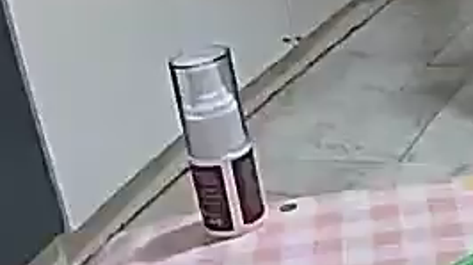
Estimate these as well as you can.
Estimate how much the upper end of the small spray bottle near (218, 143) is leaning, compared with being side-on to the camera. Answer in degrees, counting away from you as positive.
-12
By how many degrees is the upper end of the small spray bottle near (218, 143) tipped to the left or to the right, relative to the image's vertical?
left by 14 degrees
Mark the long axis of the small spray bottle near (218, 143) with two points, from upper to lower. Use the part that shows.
(196, 53) and (240, 234)
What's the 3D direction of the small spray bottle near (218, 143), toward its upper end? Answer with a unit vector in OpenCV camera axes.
x=-0.23, y=-0.95, z=-0.21
